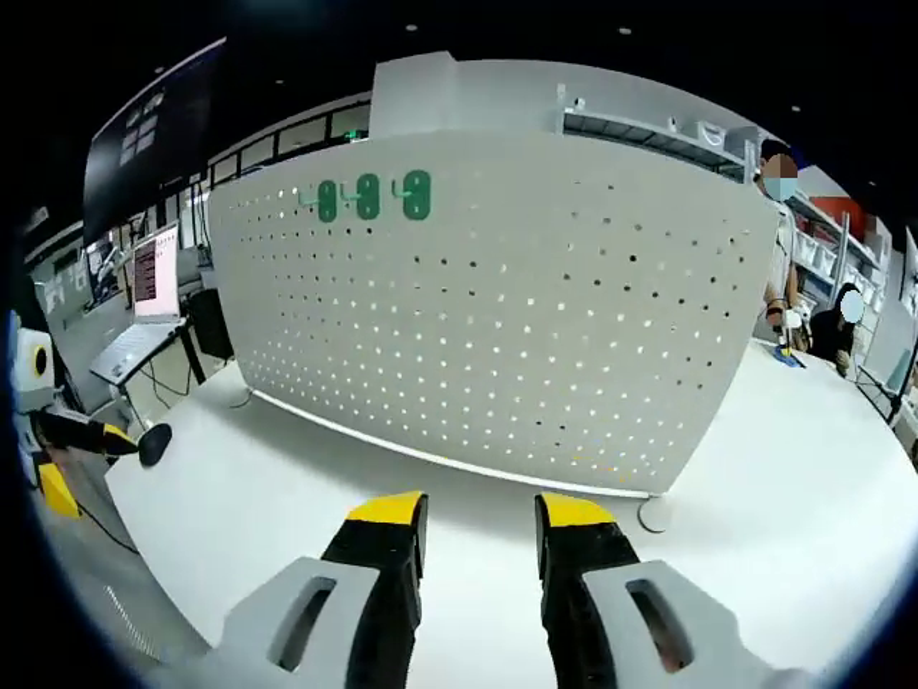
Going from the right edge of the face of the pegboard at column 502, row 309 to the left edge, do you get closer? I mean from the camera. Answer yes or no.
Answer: no
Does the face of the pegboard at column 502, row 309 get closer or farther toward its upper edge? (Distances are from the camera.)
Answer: closer
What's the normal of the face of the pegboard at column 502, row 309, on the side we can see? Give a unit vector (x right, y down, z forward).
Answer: x=-0.31, y=0.43, z=-0.85
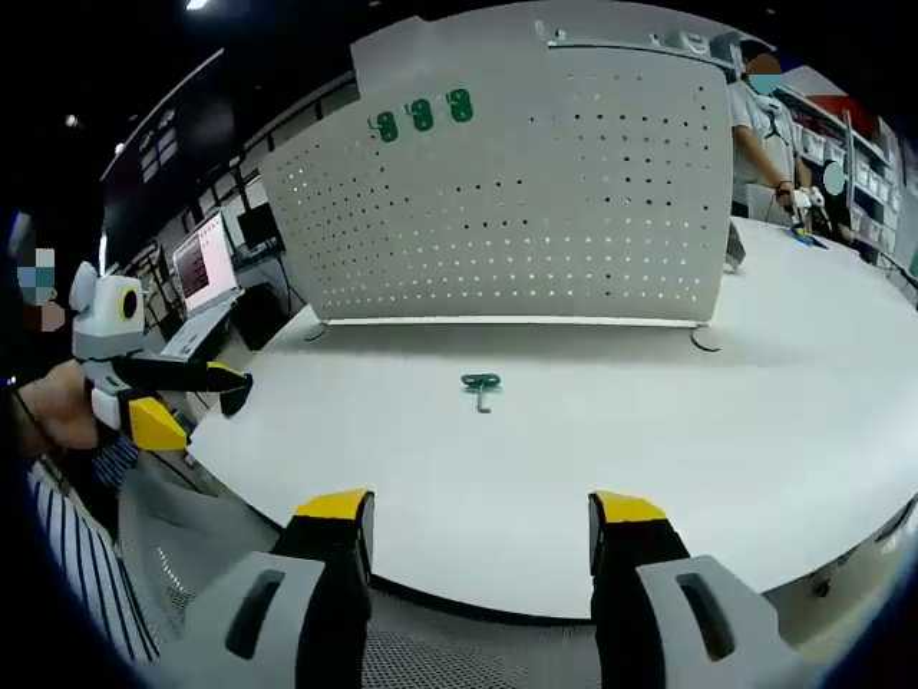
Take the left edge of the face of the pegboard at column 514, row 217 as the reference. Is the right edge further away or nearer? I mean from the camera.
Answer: nearer
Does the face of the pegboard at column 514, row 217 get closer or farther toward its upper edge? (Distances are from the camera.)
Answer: closer
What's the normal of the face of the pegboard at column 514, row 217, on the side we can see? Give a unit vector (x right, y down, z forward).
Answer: x=-0.32, y=0.62, z=-0.72
